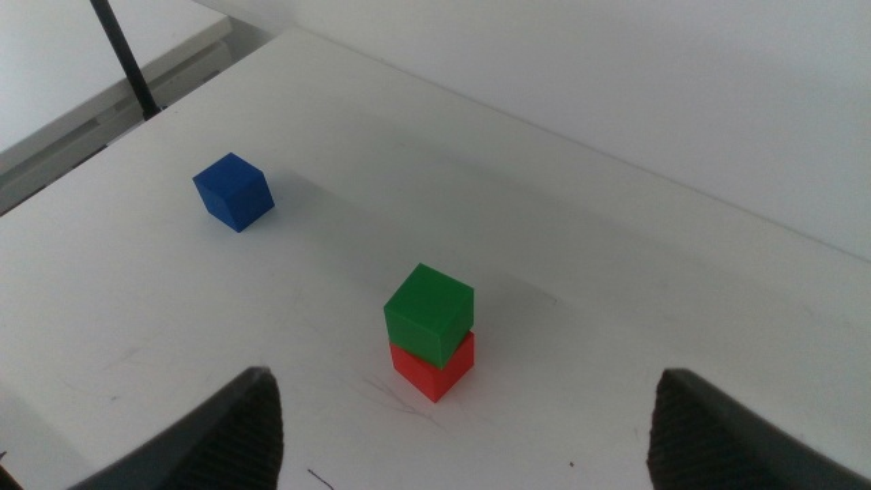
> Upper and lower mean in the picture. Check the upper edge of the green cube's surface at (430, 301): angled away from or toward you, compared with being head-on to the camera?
away
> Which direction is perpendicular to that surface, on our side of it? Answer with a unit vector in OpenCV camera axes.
(-0.04, -0.61, -0.79)
